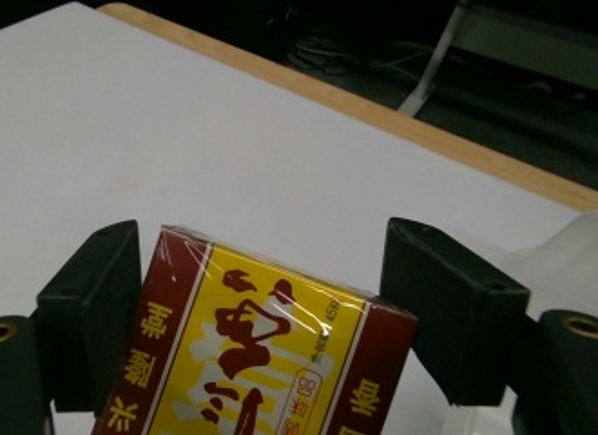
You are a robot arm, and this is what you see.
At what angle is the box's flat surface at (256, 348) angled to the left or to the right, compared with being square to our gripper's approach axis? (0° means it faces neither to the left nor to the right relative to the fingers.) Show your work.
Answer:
Normal (right, down, forward): (0.09, -0.02, -1.00)
Fingers: (-0.17, -0.31, 0.94)
Result: To the left by 6 degrees.
